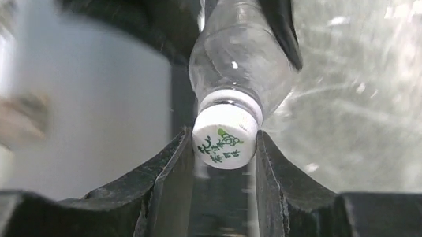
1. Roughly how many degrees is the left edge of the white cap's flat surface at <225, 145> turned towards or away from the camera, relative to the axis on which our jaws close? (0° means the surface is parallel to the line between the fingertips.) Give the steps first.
Normal (right, down, forward): x=-0.12, y=0.61, z=-0.78
Line between the fingertips: x=1.00, y=0.00, z=-0.09
Result: 3 deg away
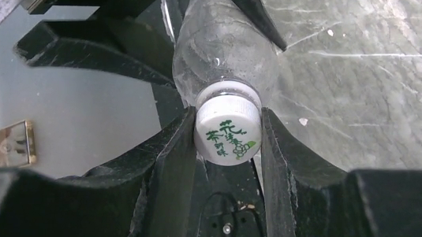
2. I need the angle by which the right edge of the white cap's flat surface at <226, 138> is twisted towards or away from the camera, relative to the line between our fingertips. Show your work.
Normal (right, down, forward): x=-0.06, y=0.58, z=-0.81
Line between the fingertips: x=0.99, y=0.01, z=-0.10
Result: 2 deg away
